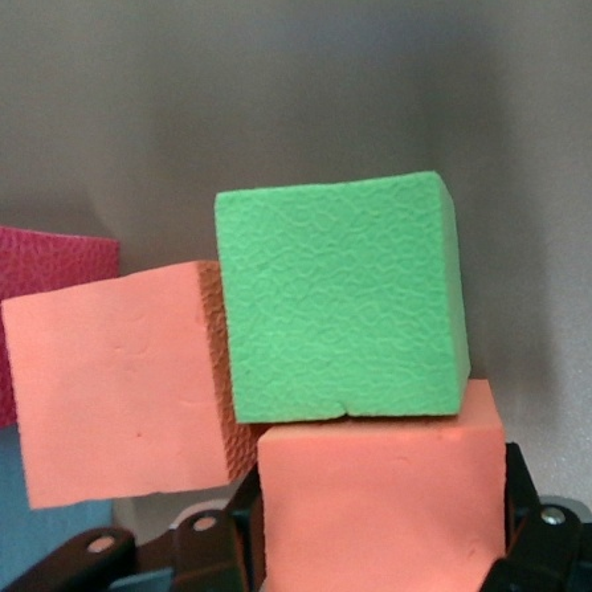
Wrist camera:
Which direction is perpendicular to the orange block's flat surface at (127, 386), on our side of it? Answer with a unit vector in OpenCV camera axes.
x=-0.35, y=0.04, z=-0.94
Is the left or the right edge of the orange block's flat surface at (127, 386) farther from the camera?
left
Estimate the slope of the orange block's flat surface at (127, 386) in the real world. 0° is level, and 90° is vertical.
2°
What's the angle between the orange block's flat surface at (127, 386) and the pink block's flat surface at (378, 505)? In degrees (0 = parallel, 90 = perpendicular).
5°
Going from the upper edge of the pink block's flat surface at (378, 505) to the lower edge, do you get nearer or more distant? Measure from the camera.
more distant
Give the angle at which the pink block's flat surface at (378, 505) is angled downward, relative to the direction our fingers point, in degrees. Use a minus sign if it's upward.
-3
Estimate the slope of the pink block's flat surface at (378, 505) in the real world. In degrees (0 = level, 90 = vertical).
6°
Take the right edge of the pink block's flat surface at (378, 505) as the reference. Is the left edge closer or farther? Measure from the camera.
farther
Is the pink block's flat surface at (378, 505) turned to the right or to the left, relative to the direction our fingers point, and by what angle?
left by 3°
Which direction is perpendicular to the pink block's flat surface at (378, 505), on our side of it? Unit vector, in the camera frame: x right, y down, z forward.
x=-0.29, y=0.09, z=-0.95
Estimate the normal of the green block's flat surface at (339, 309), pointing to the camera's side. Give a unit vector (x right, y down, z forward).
x=-0.34, y=0.06, z=-0.94
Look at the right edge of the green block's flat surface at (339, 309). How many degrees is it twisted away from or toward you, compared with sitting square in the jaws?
toward by 6°
